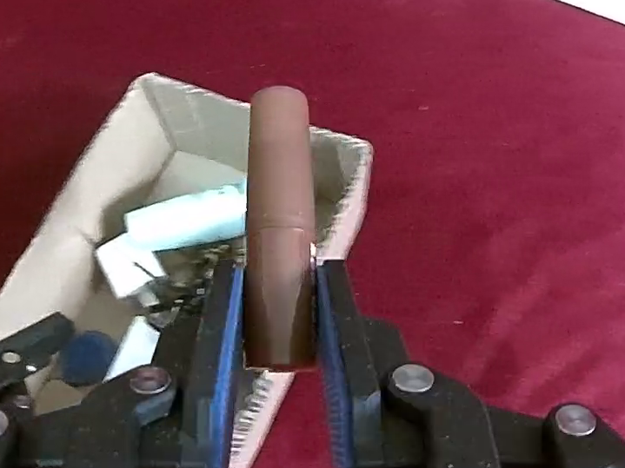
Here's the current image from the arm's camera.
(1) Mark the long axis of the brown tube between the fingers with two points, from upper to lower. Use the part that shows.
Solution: (x=282, y=86) and (x=277, y=372)
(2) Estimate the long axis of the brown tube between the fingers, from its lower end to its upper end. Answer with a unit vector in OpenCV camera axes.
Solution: x=-0.01, y=-0.93, z=0.37
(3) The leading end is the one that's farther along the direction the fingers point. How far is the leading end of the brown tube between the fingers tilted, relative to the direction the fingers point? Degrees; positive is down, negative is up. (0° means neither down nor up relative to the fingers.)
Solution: -43
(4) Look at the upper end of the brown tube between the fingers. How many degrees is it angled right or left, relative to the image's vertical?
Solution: right by 1°
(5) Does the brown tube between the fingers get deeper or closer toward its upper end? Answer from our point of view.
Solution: deeper
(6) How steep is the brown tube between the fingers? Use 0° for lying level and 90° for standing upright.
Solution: 0°
